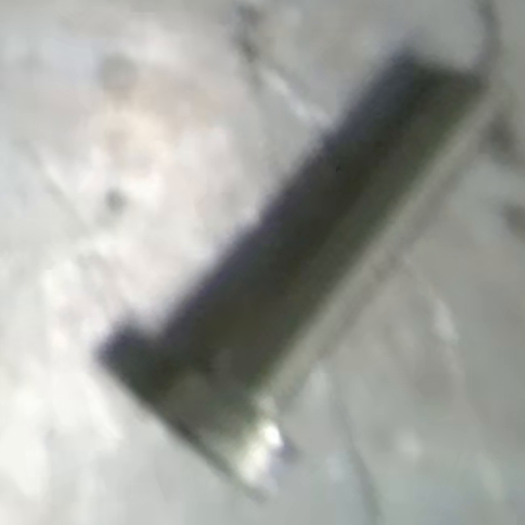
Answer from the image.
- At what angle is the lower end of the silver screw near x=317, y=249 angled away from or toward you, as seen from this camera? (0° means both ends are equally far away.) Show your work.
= Ends: lower x=169, y=428; upper x=475, y=57
Axis, upper to lower (right, down, forward): [-0.60, 0.80, -0.07]
Result: 6° toward
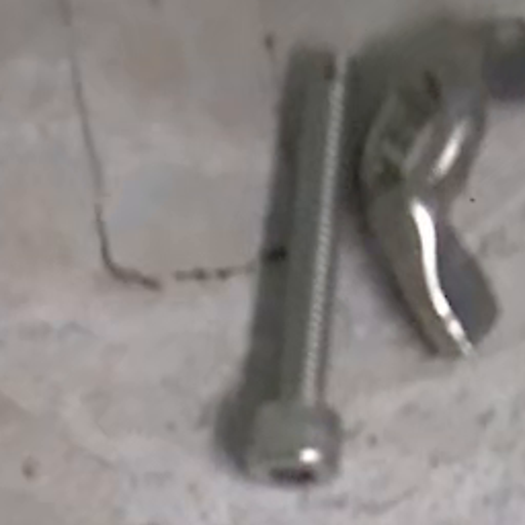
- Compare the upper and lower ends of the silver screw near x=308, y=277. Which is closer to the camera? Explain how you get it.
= Ends: upper x=326, y=48; lower x=291, y=482
Axis, lower to upper (right, down, forward): [0.06, -0.91, 0.40]
Result: lower
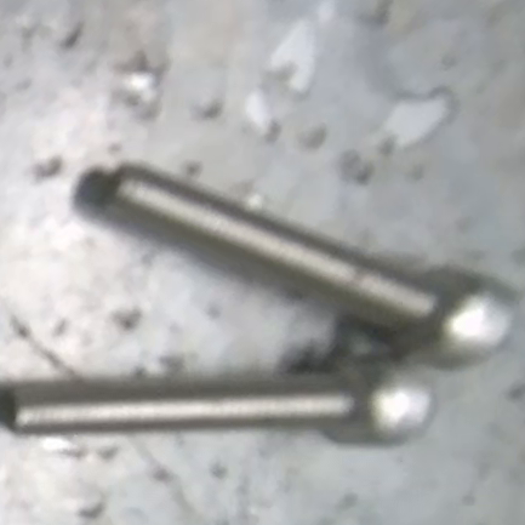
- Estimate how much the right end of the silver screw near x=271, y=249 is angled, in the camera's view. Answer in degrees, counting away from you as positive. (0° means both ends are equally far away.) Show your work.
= Ends: right x=504, y=340; left x=85, y=176
Axis, left to right (right, down, forward): [0.77, 0.40, 0.51]
Result: 31
